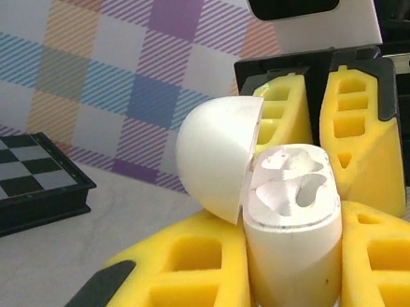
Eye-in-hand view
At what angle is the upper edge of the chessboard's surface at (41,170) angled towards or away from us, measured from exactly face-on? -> 60 degrees away from us
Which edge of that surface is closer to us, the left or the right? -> the left edge
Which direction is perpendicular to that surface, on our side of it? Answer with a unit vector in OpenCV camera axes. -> (0.24, -0.88, -0.41)
